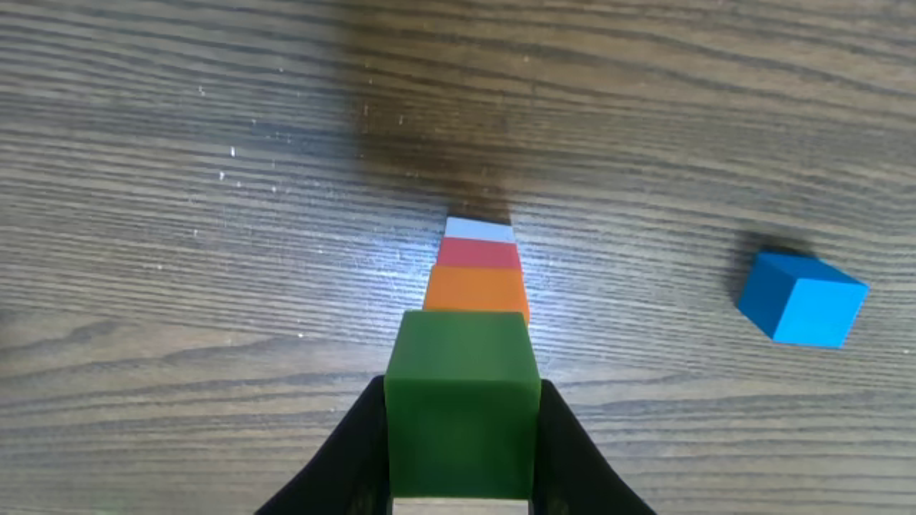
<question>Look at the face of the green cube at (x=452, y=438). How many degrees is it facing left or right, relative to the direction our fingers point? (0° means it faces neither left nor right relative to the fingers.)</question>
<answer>right by 1 deg</answer>
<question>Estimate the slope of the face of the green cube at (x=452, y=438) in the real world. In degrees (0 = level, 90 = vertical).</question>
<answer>9 deg</answer>
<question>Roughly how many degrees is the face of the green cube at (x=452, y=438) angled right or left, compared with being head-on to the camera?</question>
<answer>0 deg</answer>
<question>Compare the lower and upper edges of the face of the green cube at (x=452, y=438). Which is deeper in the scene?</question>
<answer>lower</answer>
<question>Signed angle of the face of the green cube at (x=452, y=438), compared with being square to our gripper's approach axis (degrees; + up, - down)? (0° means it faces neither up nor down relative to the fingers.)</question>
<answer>16</answer>
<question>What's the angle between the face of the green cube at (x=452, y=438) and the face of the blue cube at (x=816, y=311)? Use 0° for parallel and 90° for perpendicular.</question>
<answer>8 deg</answer>
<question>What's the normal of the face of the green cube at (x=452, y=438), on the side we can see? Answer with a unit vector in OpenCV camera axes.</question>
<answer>x=0.01, y=0.21, z=-0.98</answer>
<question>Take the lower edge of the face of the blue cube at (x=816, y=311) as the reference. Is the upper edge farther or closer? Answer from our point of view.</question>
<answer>closer</answer>
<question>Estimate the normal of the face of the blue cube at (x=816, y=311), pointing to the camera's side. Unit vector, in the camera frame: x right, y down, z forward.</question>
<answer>x=-0.07, y=0.33, z=-0.94</answer>
